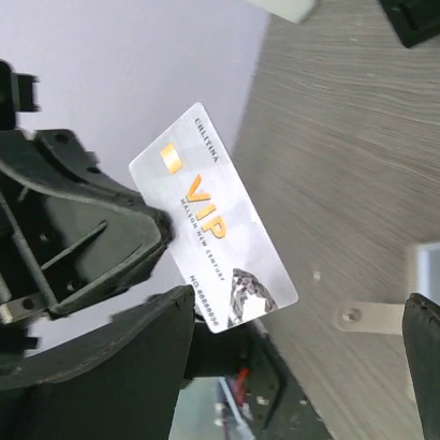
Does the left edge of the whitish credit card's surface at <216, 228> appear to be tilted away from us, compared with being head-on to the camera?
yes
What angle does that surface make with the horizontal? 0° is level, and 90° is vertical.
35 degrees
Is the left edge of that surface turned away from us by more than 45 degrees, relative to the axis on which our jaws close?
no
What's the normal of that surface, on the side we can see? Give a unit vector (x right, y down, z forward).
(-0.65, 0.18, -0.74)
